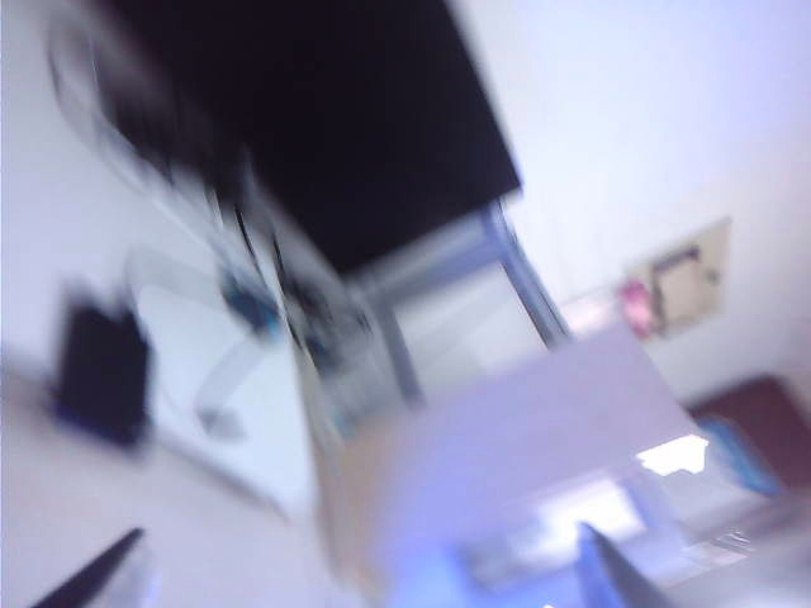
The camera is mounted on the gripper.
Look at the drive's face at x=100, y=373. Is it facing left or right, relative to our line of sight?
Right

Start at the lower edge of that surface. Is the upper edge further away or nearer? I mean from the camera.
Further away

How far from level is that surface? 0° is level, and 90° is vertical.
8°

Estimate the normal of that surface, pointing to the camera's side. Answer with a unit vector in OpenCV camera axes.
(0.83, -0.55, -0.13)

